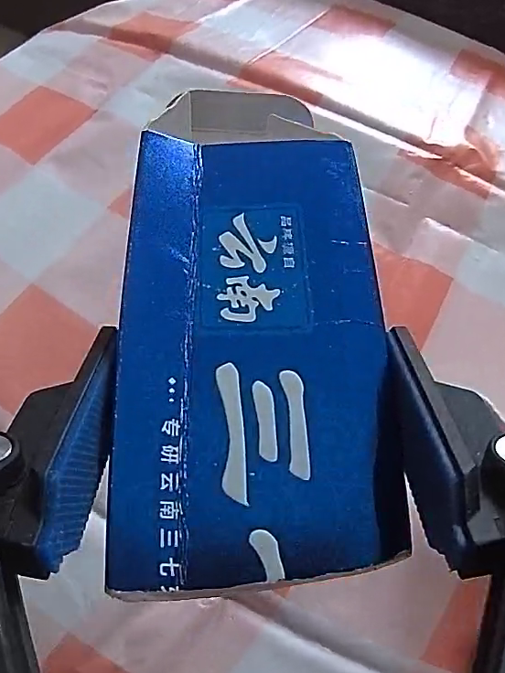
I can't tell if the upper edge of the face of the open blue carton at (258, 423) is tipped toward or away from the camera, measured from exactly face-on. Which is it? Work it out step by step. Normal (right, down, forward): x=0.05, y=-0.43, z=-0.90
Result: away from the camera
